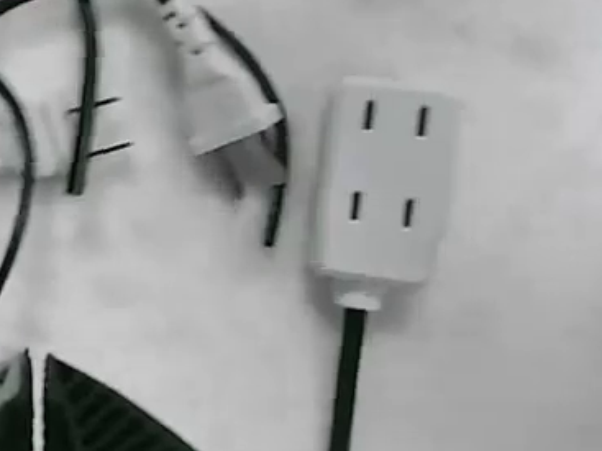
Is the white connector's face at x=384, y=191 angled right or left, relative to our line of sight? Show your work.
Normal (right, down, forward): x=0.15, y=0.13, z=-0.98
Result: Right
